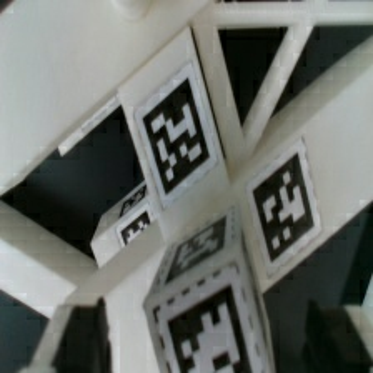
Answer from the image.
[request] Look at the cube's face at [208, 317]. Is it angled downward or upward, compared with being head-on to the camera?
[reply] down
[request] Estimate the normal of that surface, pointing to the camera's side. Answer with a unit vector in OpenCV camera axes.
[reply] x=-0.04, y=0.22, z=-0.97
